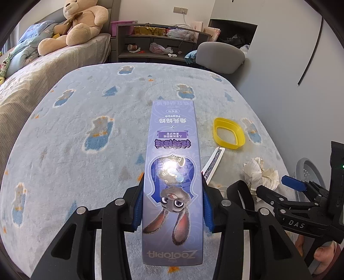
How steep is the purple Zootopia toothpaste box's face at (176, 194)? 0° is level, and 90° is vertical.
14°
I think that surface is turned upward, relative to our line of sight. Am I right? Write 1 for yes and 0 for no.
1
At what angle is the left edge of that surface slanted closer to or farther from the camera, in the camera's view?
0°
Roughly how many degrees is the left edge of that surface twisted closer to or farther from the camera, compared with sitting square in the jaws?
farther by 3°
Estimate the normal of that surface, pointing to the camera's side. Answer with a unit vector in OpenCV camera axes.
[-0.04, -0.54, -0.84]
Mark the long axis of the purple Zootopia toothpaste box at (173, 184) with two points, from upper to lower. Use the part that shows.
(173, 100) and (172, 266)
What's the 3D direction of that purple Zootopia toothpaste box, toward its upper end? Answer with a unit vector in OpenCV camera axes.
[0.01, -0.84, 0.54]
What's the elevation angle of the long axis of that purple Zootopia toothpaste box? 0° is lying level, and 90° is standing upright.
7°
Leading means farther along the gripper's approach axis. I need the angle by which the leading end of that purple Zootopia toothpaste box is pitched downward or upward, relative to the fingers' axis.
up by 45°
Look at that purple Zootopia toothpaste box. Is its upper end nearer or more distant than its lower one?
more distant
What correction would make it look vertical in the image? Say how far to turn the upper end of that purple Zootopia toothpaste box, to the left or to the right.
0°
